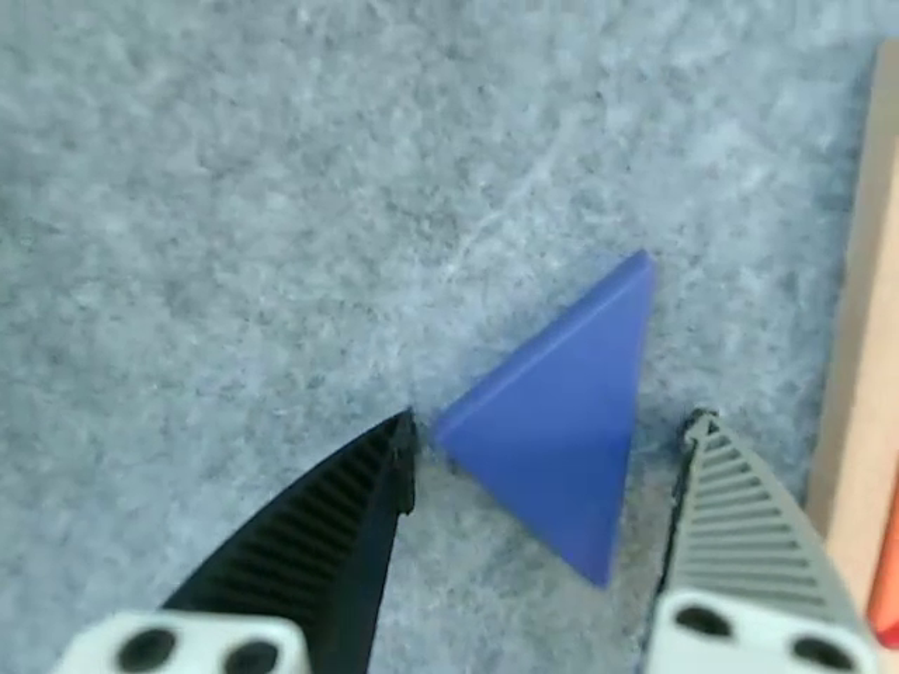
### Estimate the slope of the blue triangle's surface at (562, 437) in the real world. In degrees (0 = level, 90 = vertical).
0°

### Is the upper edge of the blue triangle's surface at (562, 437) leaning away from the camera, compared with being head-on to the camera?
no

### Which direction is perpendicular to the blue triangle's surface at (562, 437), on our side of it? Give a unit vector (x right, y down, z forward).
[-0.04, 0.40, -0.92]

